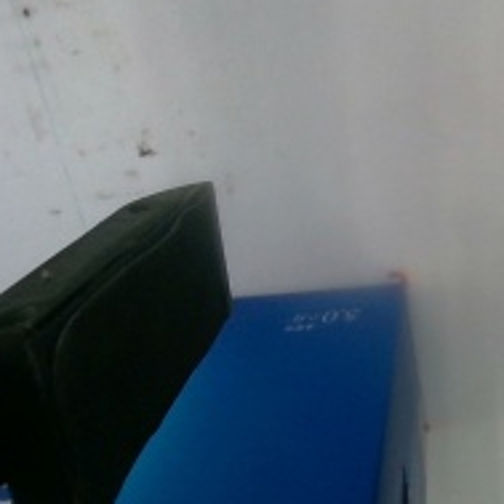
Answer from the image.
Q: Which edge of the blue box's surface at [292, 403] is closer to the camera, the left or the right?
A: the right edge
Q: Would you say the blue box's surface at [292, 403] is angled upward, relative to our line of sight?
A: yes
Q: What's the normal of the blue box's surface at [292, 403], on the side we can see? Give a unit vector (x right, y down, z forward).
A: x=-0.18, y=-0.91, z=-0.38
